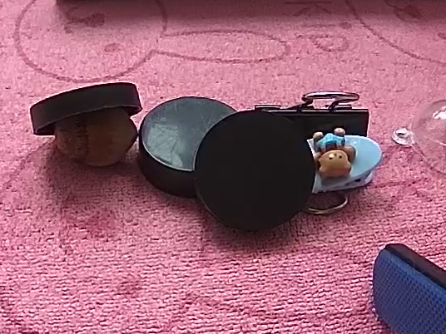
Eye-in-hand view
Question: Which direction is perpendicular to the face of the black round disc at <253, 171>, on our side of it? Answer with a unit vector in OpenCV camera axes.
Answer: x=0.13, y=0.00, z=-0.99

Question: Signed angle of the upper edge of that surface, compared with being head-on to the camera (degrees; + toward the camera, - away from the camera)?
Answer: 0

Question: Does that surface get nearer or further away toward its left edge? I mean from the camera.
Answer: nearer

